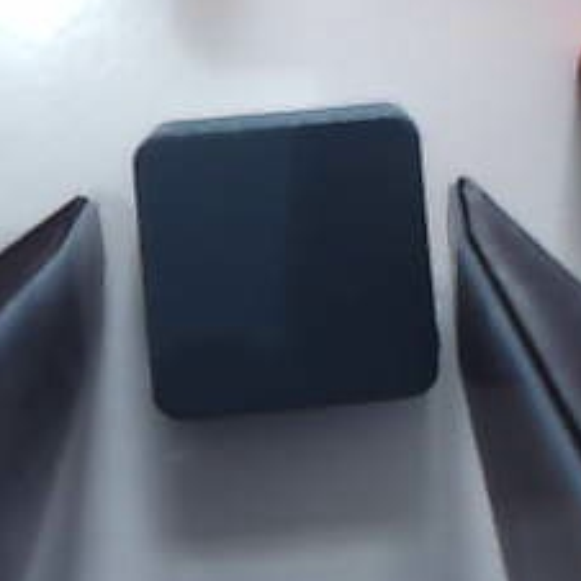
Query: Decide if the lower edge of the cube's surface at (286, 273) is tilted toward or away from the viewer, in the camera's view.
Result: Away
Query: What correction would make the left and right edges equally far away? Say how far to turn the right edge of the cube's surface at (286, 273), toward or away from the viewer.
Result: Turn it 2° away from the viewer
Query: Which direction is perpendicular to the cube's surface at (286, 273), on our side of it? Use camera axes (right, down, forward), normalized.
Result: (-0.03, 0.22, -0.98)
